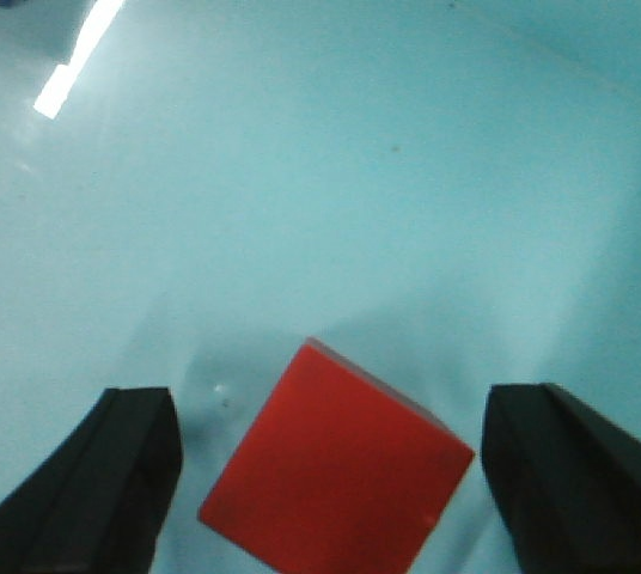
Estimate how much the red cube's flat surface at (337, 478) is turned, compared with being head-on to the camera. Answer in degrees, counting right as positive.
1

